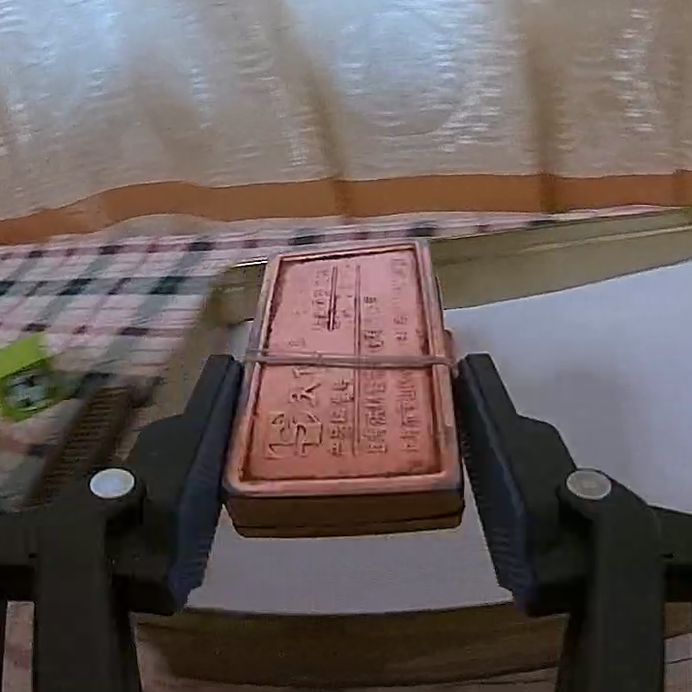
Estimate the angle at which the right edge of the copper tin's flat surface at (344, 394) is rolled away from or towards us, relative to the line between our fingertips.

6° towards

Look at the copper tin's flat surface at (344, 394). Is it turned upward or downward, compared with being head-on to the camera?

up

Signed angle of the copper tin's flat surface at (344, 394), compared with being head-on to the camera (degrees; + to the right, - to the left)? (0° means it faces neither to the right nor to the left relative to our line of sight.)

-7

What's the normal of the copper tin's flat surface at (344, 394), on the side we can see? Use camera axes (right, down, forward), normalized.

x=-0.09, y=-0.73, z=-0.68

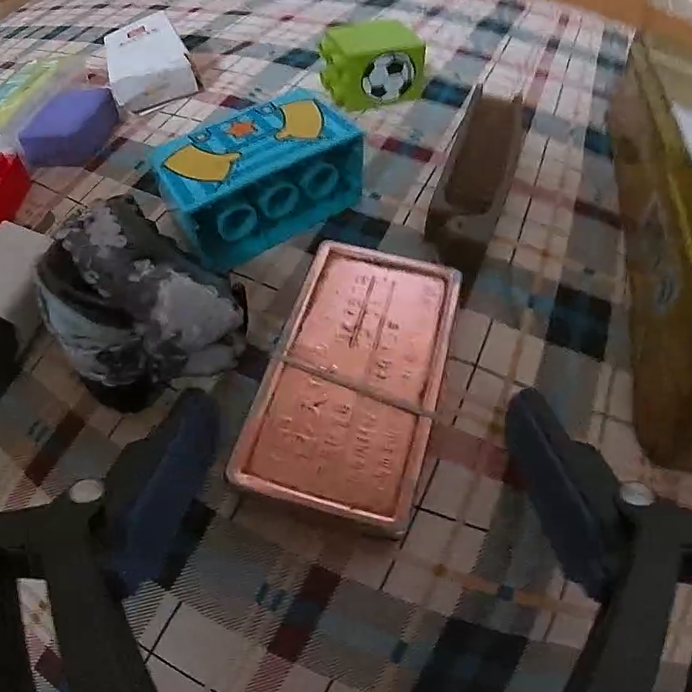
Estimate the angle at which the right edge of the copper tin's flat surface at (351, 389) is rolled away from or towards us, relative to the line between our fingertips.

1° away

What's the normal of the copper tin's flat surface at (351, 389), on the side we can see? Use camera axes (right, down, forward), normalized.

x=0.01, y=-0.47, z=-0.88

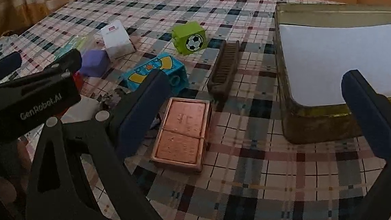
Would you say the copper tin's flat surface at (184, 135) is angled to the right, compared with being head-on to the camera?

no

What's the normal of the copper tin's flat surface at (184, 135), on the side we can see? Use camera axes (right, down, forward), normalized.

x=-0.17, y=-0.58, z=-0.79

